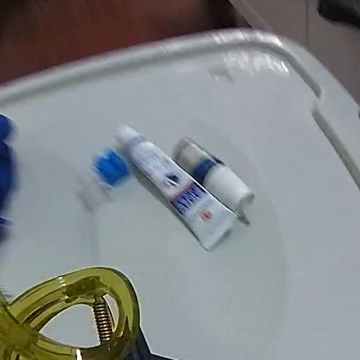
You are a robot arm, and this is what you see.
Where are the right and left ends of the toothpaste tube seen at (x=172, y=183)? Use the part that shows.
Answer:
(x=225, y=237) and (x=117, y=131)
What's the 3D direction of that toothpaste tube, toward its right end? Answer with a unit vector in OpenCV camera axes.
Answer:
x=0.63, y=0.59, z=-0.51
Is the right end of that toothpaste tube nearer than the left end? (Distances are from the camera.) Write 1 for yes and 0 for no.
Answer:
1
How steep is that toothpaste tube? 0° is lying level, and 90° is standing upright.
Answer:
5°
